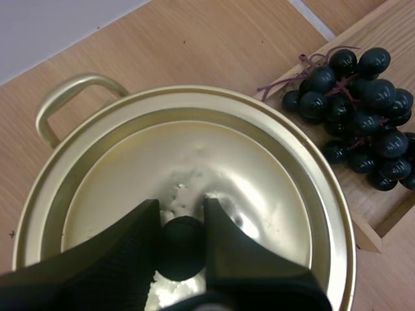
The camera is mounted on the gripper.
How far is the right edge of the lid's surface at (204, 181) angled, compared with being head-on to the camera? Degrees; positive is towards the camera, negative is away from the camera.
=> -2
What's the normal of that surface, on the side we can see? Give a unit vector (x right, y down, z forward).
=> [0.05, -0.14, -0.99]
